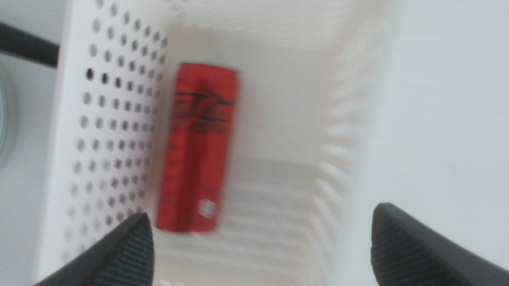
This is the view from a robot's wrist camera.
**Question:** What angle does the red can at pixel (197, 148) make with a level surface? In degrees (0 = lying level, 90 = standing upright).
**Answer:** 0°

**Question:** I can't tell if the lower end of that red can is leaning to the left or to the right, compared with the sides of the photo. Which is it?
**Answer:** to the left

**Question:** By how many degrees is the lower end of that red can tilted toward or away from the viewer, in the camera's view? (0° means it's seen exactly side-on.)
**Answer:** 2° away from the viewer

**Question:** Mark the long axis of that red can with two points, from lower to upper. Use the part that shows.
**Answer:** (183, 234) and (211, 64)

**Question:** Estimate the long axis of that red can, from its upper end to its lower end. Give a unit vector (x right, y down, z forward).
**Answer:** [-0.16, 0.99, 0.00]

